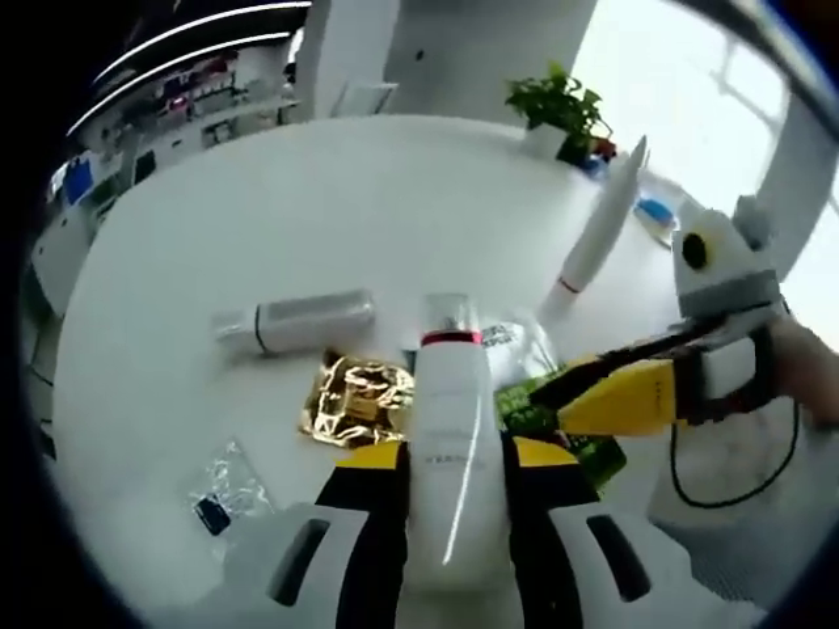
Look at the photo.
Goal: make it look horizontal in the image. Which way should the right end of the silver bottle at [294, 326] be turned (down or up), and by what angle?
Turn it down by 10°.
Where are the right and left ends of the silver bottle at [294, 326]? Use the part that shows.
[376, 312] and [213, 342]
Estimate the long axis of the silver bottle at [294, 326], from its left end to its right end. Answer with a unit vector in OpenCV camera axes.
[0.96, -0.16, 0.24]
